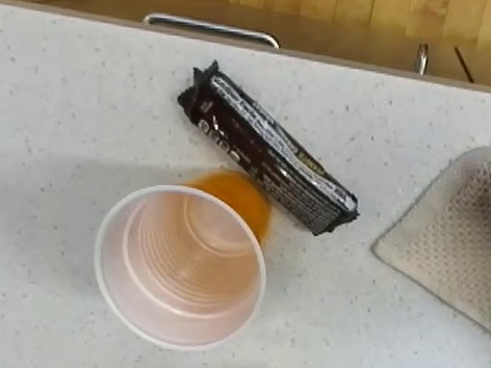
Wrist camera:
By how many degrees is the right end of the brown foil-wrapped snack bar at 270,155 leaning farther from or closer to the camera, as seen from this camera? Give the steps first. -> Ends: right 345,229; left 189,76
Axis, left to right (right, down, forward): (0.73, 0.68, 0.02)
Result: Farther from the camera by 1°
